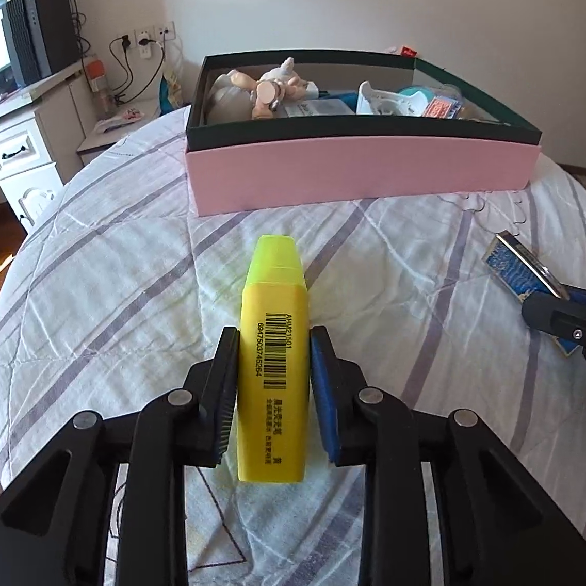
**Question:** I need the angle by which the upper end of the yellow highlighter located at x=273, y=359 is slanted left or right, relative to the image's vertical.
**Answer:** right by 2 degrees

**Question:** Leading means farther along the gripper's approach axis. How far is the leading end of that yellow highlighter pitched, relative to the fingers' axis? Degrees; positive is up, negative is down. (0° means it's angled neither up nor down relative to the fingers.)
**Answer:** 42

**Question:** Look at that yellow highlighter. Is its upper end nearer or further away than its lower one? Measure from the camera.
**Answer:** further away

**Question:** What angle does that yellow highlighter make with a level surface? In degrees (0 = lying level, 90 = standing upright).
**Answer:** 11 degrees

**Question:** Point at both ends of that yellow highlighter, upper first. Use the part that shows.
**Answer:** x=277, y=234 and x=268, y=483

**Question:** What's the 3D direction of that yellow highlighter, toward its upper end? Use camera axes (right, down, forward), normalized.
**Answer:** x=0.00, y=-0.90, z=0.44

